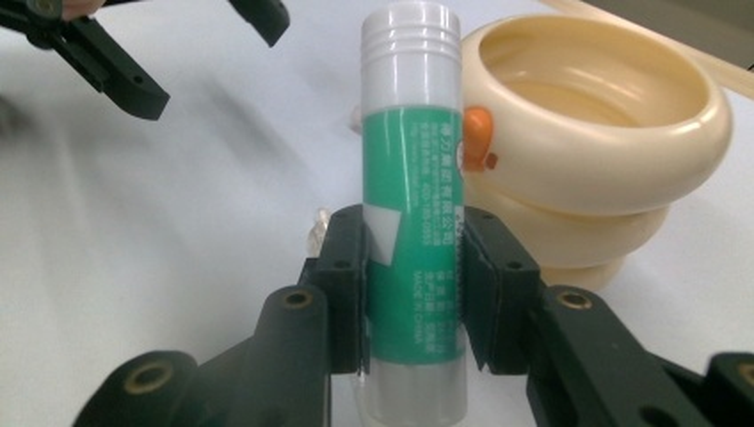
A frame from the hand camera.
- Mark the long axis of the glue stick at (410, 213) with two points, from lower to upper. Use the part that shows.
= (417, 426) and (403, 2)
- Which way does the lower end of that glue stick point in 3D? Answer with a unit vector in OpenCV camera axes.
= [0.03, 1.00, -0.04]
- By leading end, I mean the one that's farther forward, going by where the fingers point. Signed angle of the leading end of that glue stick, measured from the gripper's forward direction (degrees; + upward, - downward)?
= 70
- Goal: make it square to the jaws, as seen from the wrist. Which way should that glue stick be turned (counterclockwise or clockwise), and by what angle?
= Turn it 2 degrees clockwise
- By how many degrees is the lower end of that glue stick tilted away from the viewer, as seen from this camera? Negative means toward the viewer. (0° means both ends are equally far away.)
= -3
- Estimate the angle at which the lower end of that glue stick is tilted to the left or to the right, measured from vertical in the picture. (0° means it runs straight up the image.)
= 2 degrees to the right
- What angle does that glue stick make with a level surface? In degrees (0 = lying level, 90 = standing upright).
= 38 degrees
